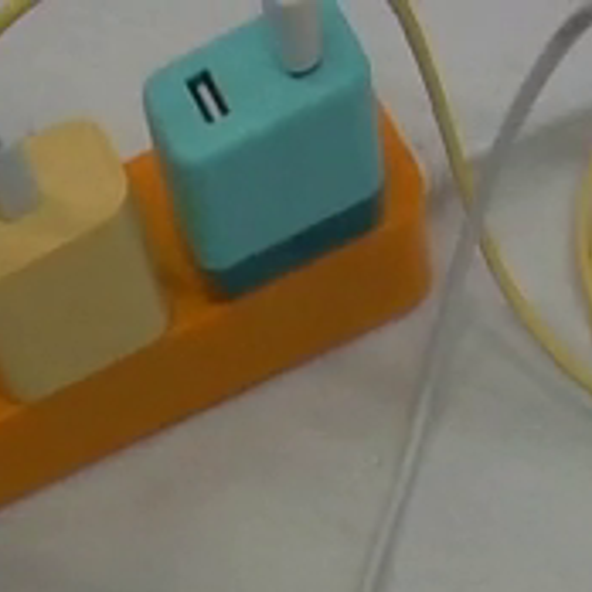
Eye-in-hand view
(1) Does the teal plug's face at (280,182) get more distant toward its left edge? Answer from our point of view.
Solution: no
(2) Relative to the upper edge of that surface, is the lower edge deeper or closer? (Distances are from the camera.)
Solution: deeper
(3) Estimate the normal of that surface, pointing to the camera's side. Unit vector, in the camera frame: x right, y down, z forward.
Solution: (0.36, 0.69, -0.63)
